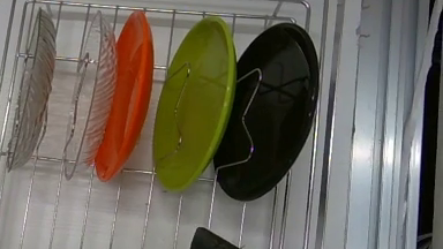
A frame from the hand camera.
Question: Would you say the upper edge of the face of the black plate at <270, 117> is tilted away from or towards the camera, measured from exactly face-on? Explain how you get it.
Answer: Normal (right, down, forward): (-0.82, -0.23, -0.52)
Result: away

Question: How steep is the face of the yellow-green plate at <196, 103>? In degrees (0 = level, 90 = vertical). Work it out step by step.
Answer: Normal (right, down, forward): (-0.80, -0.26, -0.54)
Up: (0.14, -0.24, -0.96)
Result: 62°

